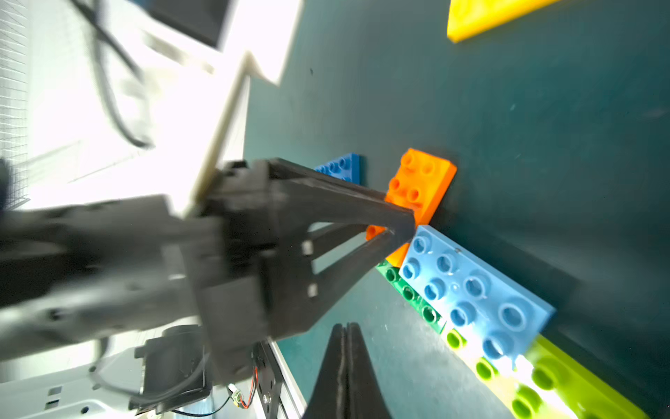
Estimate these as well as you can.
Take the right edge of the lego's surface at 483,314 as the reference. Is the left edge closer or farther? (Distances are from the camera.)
farther
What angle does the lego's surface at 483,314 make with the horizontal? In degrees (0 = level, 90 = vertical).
2 degrees
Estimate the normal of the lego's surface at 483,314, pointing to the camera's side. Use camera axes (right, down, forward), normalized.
[-0.79, -0.06, -0.62]
